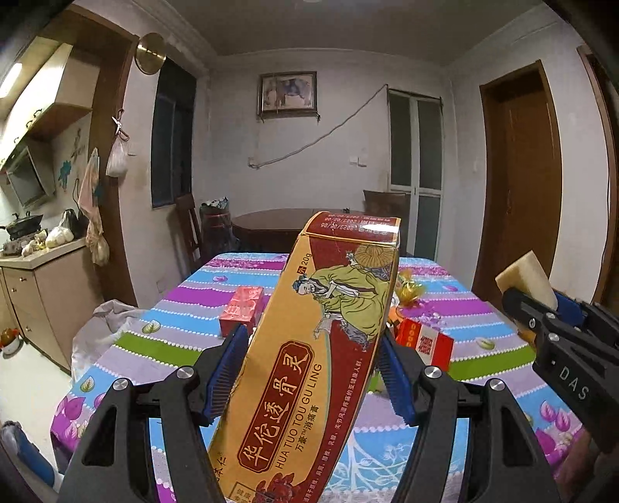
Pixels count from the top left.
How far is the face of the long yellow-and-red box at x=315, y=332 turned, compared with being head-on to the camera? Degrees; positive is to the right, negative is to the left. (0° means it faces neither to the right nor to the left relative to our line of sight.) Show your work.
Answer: Normal (right, down, forward): (-0.14, -0.59, -0.80)
Result: -7
